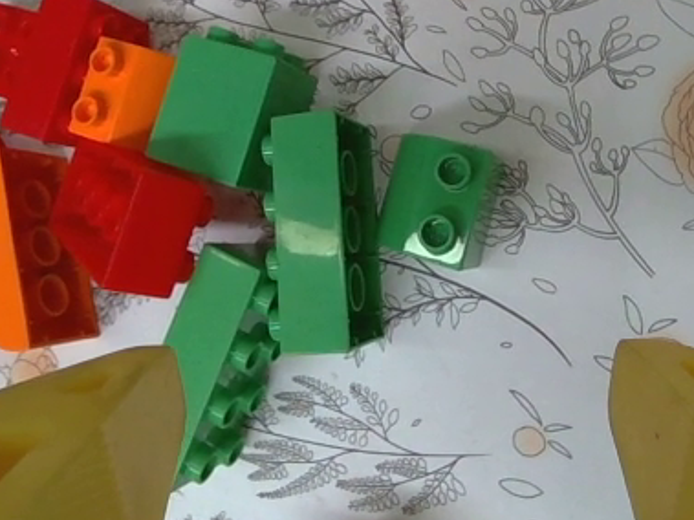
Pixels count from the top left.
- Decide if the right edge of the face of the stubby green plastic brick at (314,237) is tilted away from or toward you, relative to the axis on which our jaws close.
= toward me
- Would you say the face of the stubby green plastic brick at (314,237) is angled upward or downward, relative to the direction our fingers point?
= upward
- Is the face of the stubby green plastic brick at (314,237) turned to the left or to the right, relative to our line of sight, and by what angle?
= to the left by 21 deg
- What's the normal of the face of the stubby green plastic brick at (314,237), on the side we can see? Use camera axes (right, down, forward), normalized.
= [-0.32, 0.03, -0.95]
